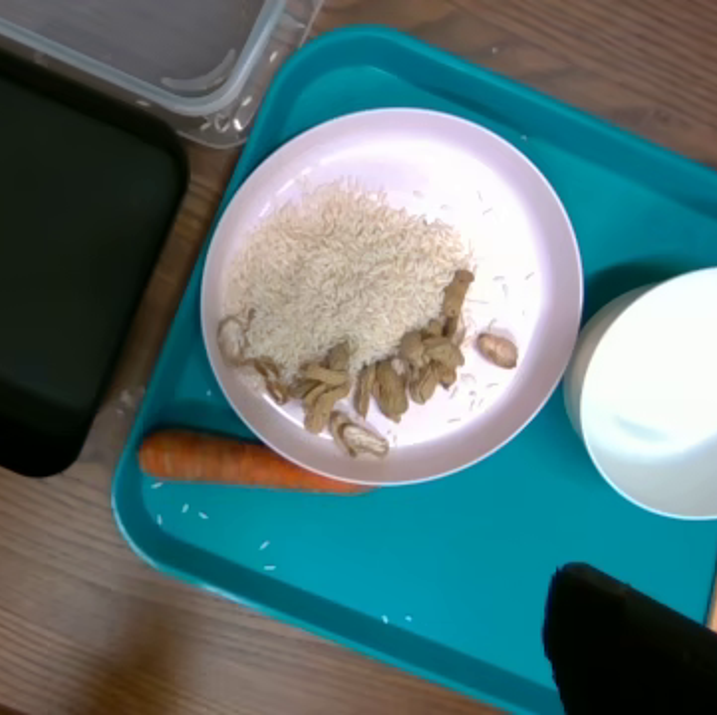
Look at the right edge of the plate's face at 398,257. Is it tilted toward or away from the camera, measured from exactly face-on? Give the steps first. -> Normal (right, down, forward): [0.16, 0.18, -0.97]
Result: Away from the camera.
